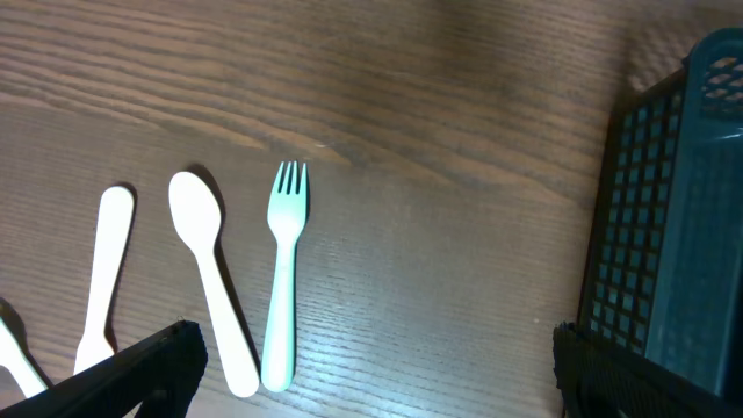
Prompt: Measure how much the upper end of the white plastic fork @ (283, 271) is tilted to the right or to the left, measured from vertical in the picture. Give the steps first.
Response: Ends: upper (290, 161); lower (276, 390)
Result: 3 degrees to the right.

